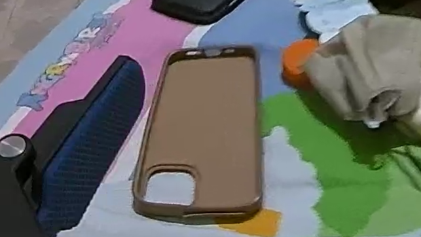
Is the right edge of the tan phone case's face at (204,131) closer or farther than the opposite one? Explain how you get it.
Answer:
Normal (right, down, forward): x=-0.20, y=-0.68, z=-0.70
Result: Closer.
